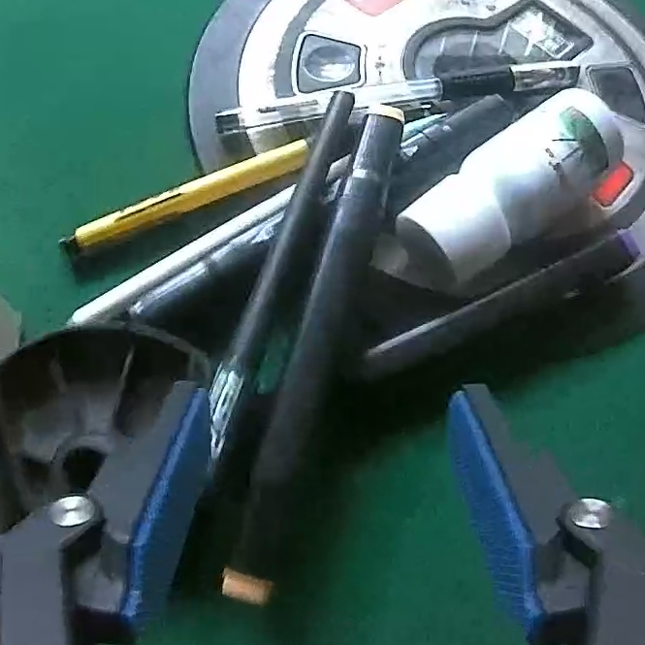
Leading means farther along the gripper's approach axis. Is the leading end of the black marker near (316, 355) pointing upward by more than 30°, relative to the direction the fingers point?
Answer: yes
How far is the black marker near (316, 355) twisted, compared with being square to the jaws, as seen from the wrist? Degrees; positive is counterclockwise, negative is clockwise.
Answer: -21
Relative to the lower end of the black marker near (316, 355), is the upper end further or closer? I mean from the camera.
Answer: further
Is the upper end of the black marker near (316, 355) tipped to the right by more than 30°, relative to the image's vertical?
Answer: no
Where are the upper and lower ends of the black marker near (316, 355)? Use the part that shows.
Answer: (391, 107) and (238, 599)
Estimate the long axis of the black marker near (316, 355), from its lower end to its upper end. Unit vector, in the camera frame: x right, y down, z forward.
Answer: x=0.28, y=-0.91, z=0.29
